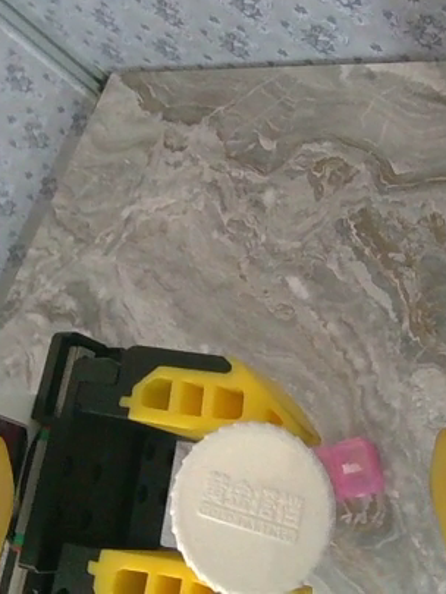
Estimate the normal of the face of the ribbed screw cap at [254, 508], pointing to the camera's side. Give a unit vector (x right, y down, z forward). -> [-0.10, -0.34, -0.94]
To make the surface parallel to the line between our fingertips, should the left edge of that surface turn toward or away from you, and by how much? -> Turn it 6° toward me
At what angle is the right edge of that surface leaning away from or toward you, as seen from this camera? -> 3° toward me
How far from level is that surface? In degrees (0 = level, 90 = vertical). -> 27°
